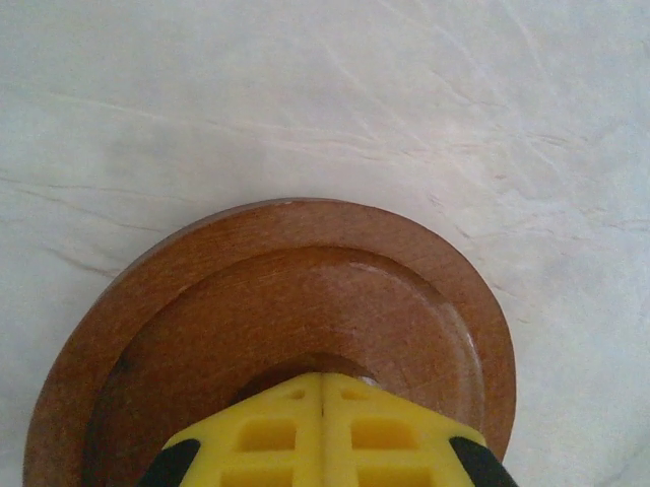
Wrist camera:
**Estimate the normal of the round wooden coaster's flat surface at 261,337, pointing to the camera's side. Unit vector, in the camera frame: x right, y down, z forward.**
[0.28, 0.21, -0.94]

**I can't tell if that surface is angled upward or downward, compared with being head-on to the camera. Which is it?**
downward

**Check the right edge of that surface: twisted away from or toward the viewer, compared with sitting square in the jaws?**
away from the viewer

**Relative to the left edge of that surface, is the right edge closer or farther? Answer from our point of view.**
farther

